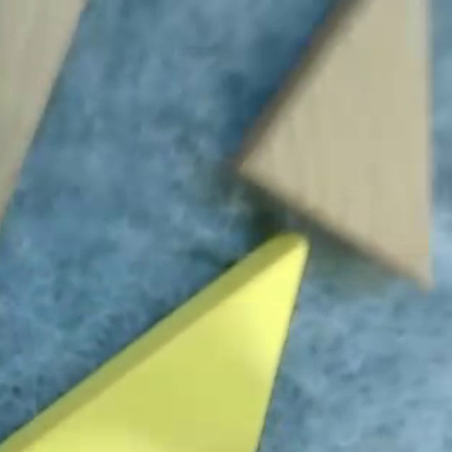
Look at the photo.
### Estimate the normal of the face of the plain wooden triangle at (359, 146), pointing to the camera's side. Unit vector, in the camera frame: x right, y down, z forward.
[0.27, 0.27, -0.92]

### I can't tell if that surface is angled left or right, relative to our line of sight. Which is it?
Right.

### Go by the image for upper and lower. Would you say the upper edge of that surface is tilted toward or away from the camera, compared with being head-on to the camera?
Toward.

